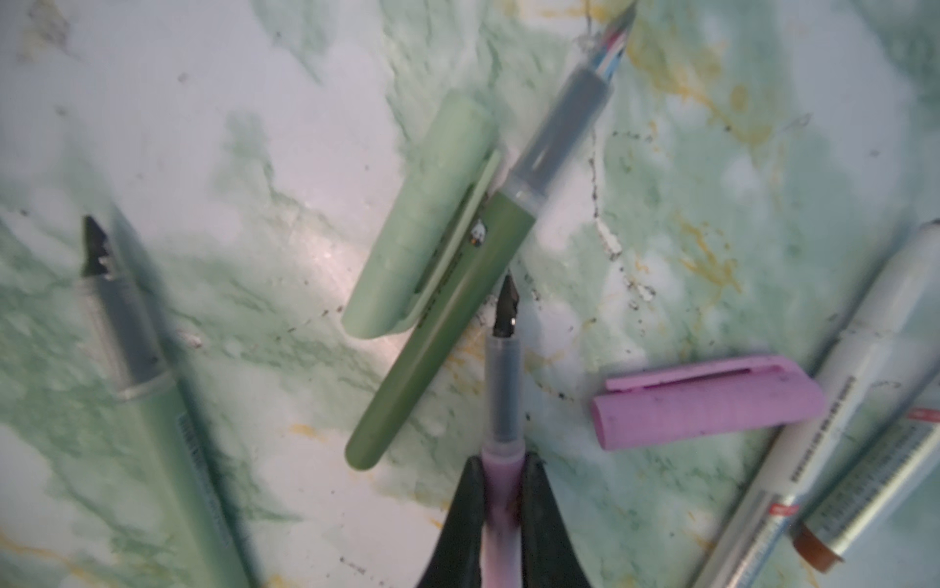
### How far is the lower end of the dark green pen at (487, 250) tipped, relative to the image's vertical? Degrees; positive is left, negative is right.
31

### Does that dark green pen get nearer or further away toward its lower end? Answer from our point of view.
further away

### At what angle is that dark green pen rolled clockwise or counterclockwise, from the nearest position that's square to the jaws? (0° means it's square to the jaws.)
34° clockwise

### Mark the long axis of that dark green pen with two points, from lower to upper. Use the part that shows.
(355, 468) and (637, 6)

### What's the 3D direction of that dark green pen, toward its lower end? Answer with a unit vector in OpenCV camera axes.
(-0.53, 0.81, 0.24)

